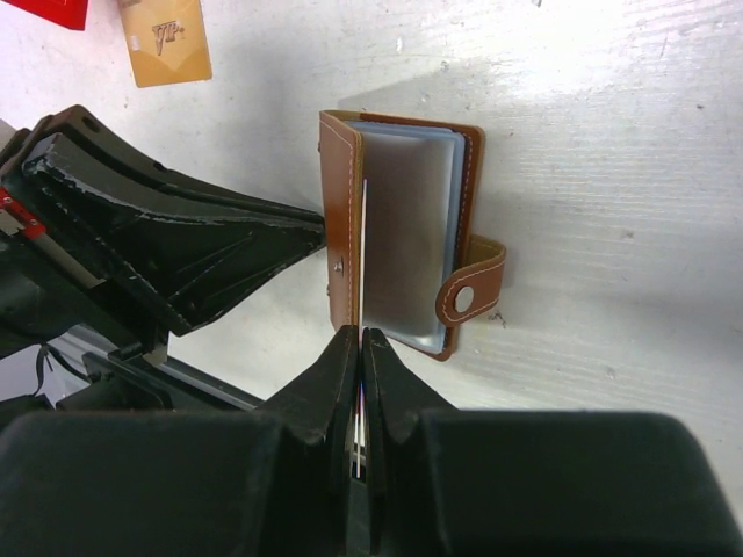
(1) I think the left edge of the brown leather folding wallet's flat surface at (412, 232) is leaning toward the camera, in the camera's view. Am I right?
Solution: No.
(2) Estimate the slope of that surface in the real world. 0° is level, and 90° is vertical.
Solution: 6 degrees.
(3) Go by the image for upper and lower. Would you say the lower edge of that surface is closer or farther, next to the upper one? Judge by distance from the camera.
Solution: Farther.
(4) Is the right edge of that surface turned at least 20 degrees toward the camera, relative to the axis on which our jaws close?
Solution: Yes.
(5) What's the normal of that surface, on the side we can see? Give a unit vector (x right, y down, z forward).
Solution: (-0.52, 0.37, -0.77)
